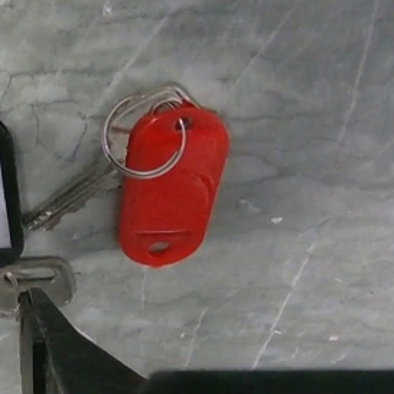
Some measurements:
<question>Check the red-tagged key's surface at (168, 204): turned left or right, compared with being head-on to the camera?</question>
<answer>right</answer>
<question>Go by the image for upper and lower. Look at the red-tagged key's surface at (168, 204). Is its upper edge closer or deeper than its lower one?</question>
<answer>closer</answer>
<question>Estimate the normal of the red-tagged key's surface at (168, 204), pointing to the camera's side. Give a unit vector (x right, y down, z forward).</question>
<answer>(0.19, 0.65, -0.74)</answer>
